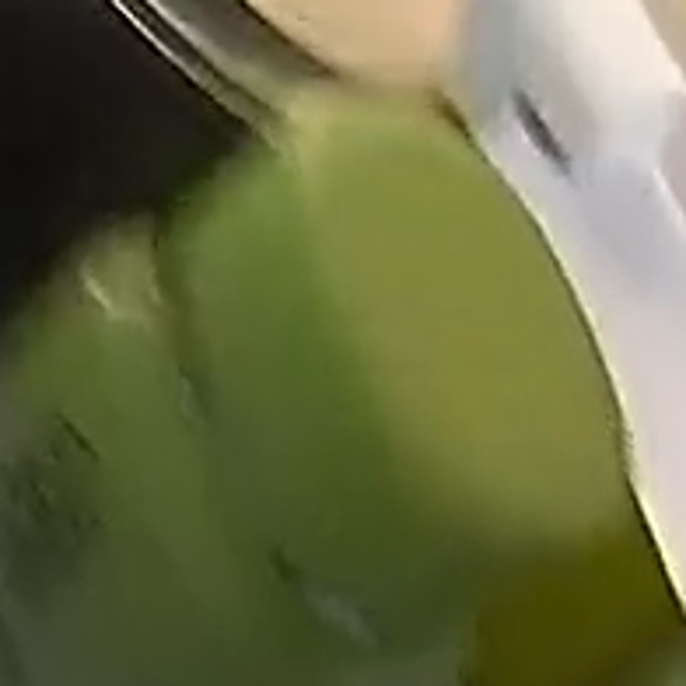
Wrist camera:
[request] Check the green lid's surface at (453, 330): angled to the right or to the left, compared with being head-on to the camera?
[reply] right
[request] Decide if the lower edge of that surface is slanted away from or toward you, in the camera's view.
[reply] toward
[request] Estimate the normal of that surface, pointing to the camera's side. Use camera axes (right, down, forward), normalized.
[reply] [0.70, -0.52, -0.50]
